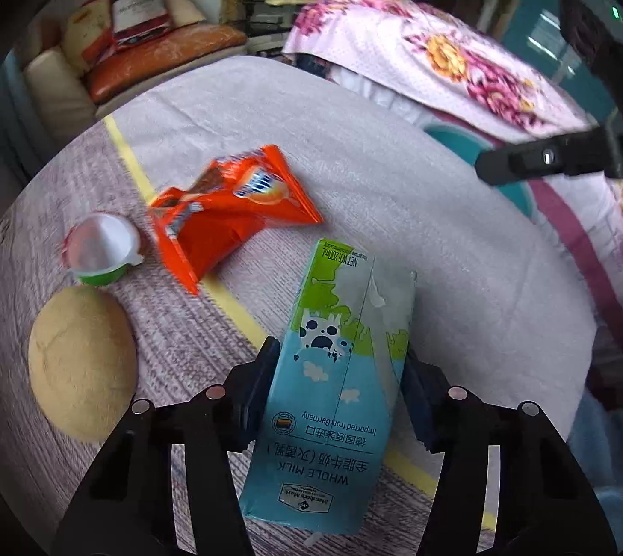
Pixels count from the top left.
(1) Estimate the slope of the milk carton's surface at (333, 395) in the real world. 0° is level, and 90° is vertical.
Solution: 4°
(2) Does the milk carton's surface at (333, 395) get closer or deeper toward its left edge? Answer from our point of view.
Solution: closer
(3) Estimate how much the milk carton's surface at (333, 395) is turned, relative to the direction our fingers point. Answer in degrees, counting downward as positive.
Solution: -43
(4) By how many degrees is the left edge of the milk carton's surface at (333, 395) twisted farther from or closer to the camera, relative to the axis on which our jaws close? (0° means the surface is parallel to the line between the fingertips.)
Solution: 8° closer
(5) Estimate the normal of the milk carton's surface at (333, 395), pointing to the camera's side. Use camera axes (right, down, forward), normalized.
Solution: [0.08, -0.47, -0.88]
